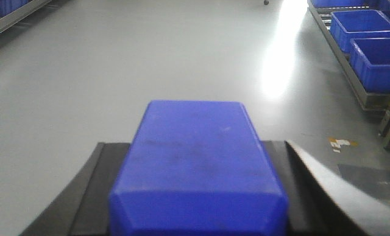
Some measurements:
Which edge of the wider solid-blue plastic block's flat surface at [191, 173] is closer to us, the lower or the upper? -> Lower
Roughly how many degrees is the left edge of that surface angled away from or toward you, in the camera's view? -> 0°
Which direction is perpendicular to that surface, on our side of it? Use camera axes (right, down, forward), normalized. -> (0.01, -0.88, -0.48)
